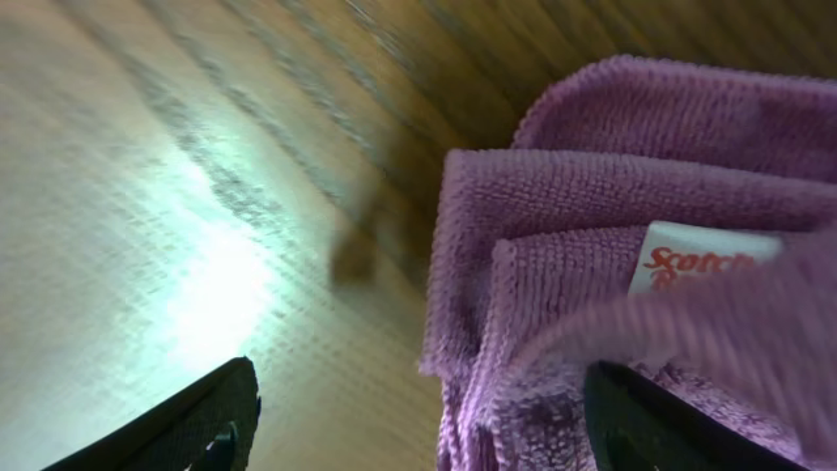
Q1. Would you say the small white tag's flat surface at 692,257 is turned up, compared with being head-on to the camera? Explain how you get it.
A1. Normal (right, down, forward): x=-0.05, y=0.20, z=-0.98
Result: no

